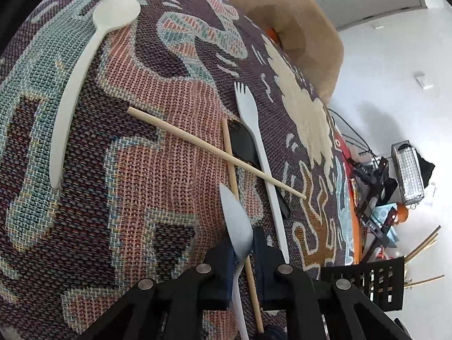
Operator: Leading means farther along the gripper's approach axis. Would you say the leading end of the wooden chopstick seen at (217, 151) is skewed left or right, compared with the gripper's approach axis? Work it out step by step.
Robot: Ends: right (305, 198); left (128, 108)
Axis, left to right (right, down, forward): [0.76, 0.35, 0.55]
Fingers: [0.08, -0.20, 0.98]
Result: Right
